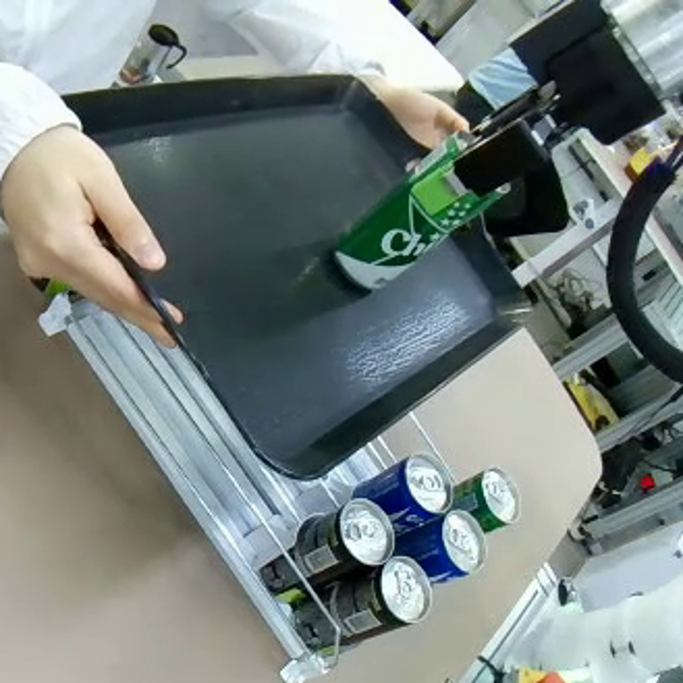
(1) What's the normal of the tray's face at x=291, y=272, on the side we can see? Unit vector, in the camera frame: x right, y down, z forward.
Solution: (0.61, -0.48, -0.63)
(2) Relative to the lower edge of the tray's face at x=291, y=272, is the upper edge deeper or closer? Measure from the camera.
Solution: deeper
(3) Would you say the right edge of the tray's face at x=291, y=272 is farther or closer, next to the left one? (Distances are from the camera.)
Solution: farther
